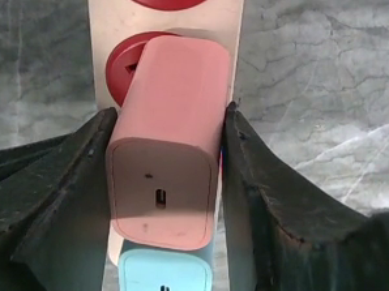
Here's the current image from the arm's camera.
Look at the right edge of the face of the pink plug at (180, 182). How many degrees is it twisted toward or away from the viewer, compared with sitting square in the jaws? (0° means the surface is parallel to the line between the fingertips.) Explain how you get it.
Normal (right, down, forward): x=-0.12, y=0.66, z=-0.74
Line between the fingertips: x=1.00, y=0.00, z=0.00
Result: 7 deg toward.
